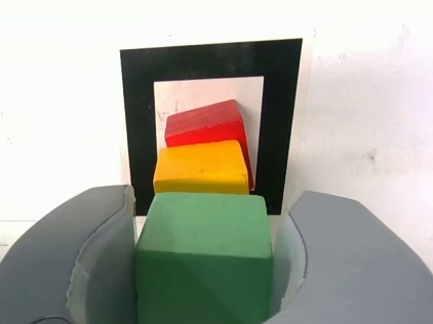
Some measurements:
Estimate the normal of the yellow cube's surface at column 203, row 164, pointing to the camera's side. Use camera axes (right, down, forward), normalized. (-0.07, -0.90, -0.42)
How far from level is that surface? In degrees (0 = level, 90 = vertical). 87°
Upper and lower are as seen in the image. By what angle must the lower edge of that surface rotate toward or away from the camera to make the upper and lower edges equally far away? turn it away from the camera by 65°
